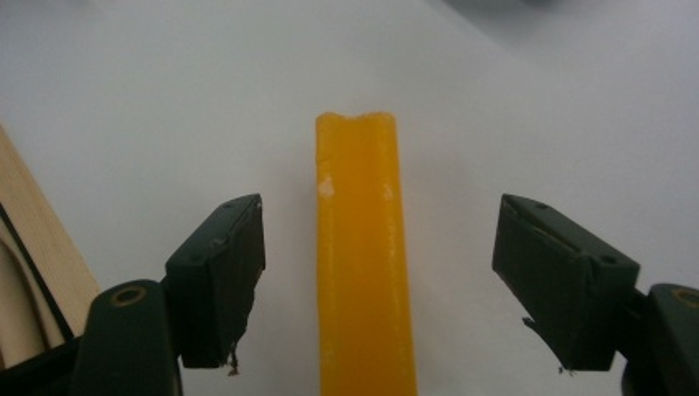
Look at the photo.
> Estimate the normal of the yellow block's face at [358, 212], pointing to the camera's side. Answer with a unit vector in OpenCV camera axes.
[-0.01, -0.27, -0.96]
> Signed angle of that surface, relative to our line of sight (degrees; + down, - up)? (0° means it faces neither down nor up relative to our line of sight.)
-13
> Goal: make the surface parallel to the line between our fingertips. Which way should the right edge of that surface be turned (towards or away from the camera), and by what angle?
turn it 1° away from the camera
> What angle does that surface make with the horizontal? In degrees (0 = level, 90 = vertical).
2°
